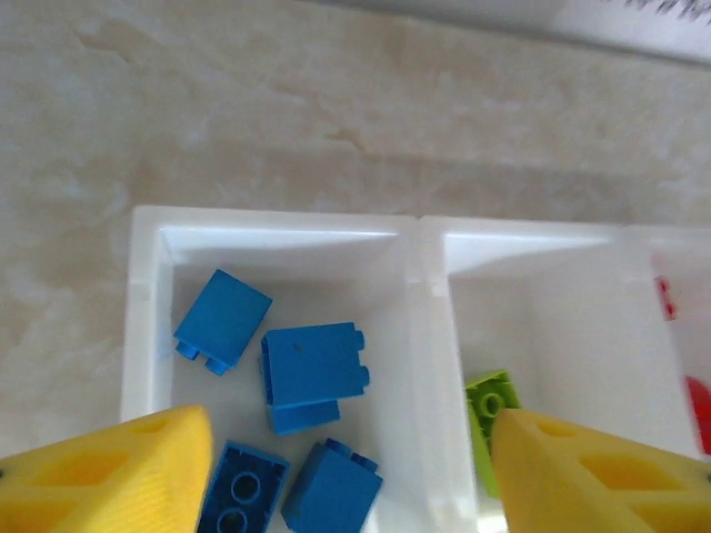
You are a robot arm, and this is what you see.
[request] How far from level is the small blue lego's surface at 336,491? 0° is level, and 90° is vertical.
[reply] 1°
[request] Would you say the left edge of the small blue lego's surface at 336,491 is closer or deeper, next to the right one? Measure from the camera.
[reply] closer
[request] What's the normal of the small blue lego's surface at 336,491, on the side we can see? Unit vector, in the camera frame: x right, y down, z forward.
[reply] x=0.28, y=-0.28, z=-0.92
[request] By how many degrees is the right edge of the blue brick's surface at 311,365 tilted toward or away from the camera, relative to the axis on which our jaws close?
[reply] away from the camera by 16°
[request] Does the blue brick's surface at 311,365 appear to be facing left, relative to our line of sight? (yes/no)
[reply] no
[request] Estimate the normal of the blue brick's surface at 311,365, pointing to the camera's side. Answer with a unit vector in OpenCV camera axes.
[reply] x=0.30, y=-0.28, z=-0.91
